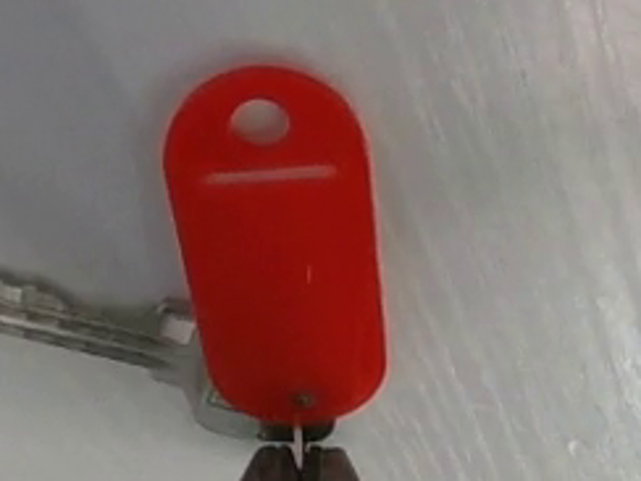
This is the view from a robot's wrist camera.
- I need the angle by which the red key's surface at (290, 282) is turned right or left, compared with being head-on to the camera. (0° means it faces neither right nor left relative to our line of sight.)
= 3° left
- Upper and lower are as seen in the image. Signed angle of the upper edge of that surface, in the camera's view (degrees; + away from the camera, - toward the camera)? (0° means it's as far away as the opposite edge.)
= -37
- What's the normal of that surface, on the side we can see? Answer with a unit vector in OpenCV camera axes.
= x=-0.02, y=0.57, z=-0.82
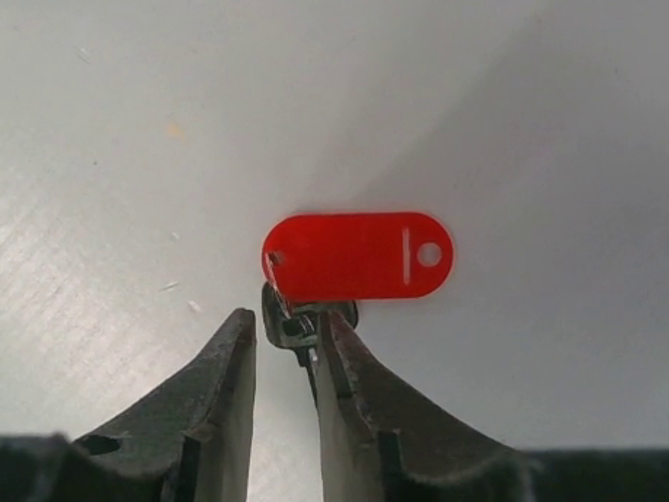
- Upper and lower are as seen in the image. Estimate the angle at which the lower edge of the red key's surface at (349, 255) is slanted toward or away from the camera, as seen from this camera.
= 1° away from the camera
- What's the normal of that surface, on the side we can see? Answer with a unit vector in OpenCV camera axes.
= x=0.03, y=0.02, z=-1.00
